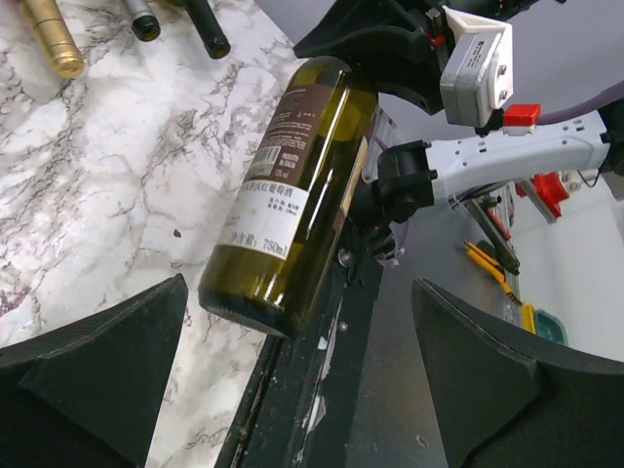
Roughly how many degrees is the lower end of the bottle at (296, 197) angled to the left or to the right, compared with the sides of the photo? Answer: To the left by 21 deg.
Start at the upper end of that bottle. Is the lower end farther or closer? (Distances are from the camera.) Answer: Closer.
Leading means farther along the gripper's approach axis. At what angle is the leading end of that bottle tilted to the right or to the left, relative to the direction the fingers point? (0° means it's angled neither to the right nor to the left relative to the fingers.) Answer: To the right by 19 deg.
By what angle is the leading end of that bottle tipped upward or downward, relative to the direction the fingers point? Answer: Upward by 20 deg.
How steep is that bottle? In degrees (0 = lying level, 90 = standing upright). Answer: 18 deg.
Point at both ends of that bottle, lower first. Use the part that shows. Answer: (247, 326) and (347, 61)
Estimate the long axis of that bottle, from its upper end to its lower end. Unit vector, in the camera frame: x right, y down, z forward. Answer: (-0.31, 0.89, -0.33)
